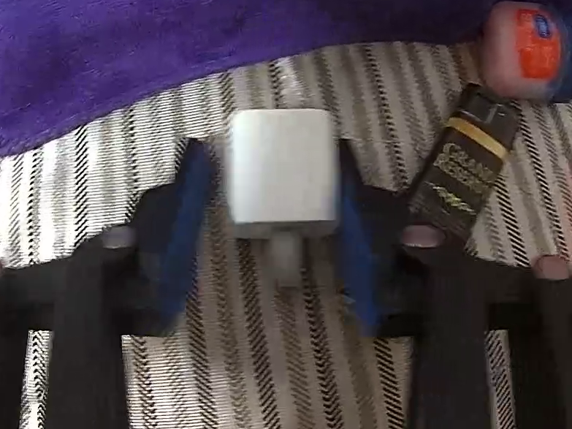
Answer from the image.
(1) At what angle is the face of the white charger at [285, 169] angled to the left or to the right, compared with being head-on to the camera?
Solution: 4° right
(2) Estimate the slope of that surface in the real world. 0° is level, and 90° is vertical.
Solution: 6°
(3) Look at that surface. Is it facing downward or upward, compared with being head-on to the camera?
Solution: up
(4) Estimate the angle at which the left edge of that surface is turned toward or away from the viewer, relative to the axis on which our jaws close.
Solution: 1° toward
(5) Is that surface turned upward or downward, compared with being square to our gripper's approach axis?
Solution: up
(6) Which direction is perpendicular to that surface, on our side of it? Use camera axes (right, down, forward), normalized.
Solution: (0.07, -0.09, -0.99)
